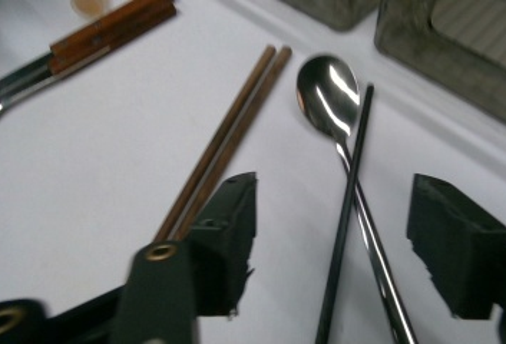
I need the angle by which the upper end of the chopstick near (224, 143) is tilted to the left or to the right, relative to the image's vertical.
30 degrees right
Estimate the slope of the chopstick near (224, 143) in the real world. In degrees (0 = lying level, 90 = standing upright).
1 degree
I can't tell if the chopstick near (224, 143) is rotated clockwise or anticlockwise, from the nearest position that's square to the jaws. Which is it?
Clockwise
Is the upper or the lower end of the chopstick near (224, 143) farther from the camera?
Upper
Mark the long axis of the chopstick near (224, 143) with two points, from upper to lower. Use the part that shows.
(282, 43) and (165, 246)
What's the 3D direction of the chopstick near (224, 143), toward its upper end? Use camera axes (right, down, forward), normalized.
x=0.43, y=-0.84, z=0.32
